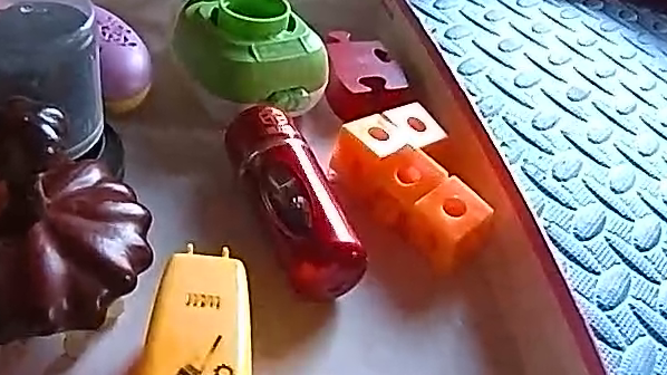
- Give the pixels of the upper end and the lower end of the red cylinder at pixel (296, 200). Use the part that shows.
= (249, 106) and (341, 294)
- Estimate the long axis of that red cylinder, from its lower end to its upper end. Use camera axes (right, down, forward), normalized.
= x=-0.40, y=-0.73, z=0.55
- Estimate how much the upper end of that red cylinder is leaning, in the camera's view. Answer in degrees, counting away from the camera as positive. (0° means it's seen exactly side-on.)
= 35
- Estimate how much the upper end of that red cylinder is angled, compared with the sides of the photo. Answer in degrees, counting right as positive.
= -26
